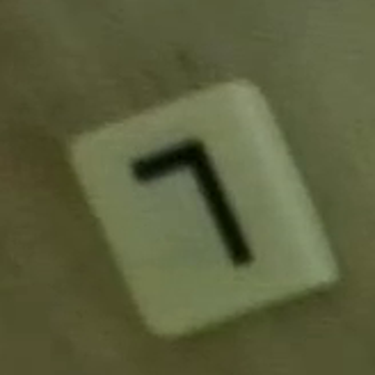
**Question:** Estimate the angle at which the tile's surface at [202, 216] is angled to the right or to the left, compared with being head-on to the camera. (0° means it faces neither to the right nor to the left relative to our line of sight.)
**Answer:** to the left by 30°

